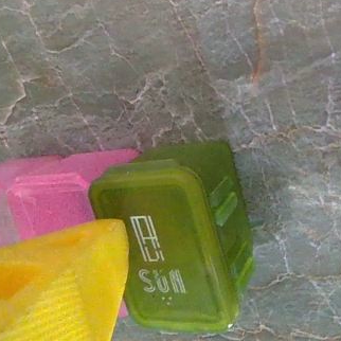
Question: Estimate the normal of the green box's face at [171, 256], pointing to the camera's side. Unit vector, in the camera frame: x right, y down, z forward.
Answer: x=-0.44, y=0.44, z=-0.78

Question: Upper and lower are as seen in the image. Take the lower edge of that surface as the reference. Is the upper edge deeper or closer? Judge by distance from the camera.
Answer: Closer.

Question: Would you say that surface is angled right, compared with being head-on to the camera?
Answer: No.

